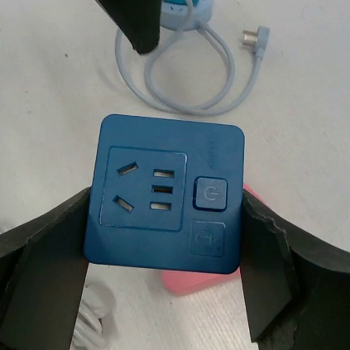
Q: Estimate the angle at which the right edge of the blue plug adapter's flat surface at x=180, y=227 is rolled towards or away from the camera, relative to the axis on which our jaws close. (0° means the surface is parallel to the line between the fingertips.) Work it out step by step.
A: Normal (right, down, forward): (0.03, -0.22, -0.97)
Line between the fingertips: (1.00, 0.01, -0.02)
Result: 2 degrees away from the camera
